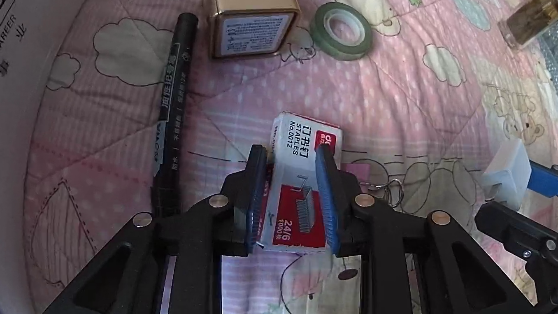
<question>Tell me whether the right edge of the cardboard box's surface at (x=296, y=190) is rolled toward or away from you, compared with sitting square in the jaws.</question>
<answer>away</answer>
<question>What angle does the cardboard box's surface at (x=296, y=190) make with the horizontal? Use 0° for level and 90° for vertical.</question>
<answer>1 degree</answer>
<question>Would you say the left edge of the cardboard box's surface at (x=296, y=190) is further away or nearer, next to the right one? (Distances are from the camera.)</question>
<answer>nearer</answer>
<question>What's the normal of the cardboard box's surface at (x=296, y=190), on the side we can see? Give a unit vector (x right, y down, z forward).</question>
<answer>(0.23, -0.12, -0.97)</answer>
